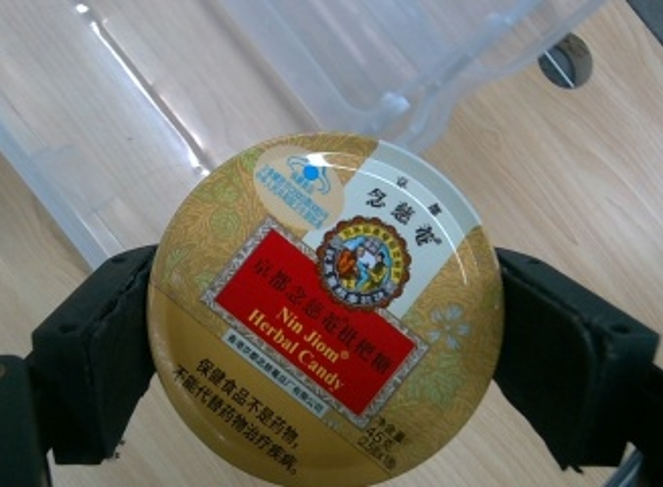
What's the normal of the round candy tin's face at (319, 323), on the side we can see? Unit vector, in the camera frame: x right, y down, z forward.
x=0.11, y=0.00, z=-0.99

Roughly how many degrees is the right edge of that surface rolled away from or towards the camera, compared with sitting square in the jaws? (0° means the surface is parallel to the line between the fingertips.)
0°

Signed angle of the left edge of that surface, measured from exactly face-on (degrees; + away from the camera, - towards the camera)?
-5

